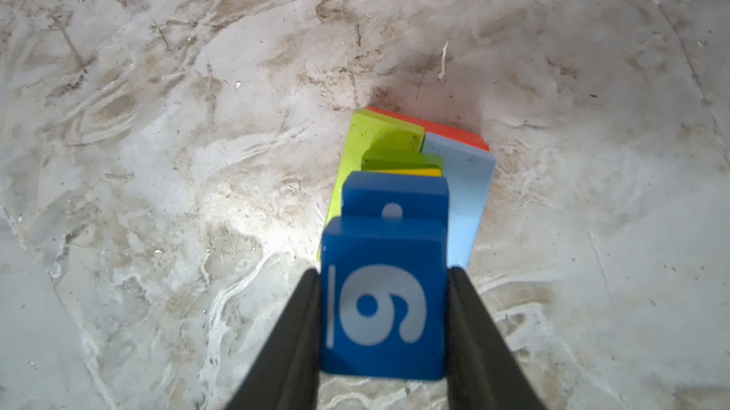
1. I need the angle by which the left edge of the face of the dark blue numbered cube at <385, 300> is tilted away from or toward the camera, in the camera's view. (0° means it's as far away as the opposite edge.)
away from the camera by 5 degrees
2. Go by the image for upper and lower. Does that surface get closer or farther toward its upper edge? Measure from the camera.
closer
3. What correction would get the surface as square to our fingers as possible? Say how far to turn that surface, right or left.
turn it right by 6 degrees
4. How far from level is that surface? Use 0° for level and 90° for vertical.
8 degrees
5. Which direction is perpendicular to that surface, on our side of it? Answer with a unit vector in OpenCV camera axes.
x=-0.13, y=0.21, z=-0.97
